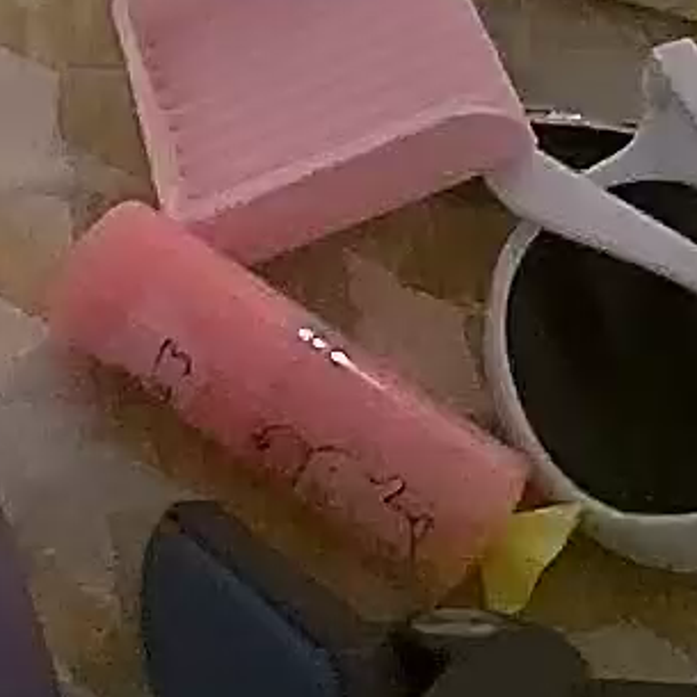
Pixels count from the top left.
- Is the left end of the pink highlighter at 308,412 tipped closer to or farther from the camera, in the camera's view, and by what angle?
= 8 deg farther from the camera
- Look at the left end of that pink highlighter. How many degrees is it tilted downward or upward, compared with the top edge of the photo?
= 34 deg upward
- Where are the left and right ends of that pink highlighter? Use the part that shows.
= 71,251 and 543,572
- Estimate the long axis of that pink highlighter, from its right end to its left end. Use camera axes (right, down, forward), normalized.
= [-0.83, -0.54, 0.14]
